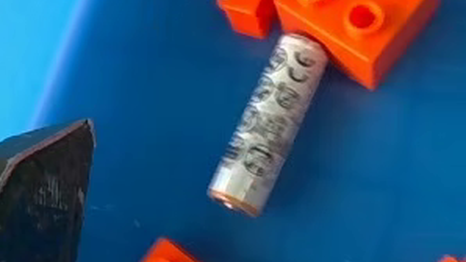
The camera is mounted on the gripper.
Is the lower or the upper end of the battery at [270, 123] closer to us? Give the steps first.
Ends: lower [231, 208]; upper [308, 38]
Axis, upper to lower (right, down, forward): [-0.41, 0.88, -0.25]
Result: lower
